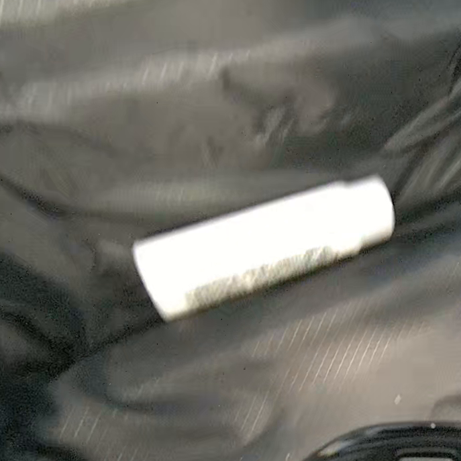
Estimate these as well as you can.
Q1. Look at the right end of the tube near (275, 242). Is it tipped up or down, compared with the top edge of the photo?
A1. Up

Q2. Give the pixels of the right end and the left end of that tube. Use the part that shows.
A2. (393, 203) and (143, 287)

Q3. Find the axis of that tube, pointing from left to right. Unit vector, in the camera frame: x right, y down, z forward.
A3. (0.94, -0.34, -0.03)

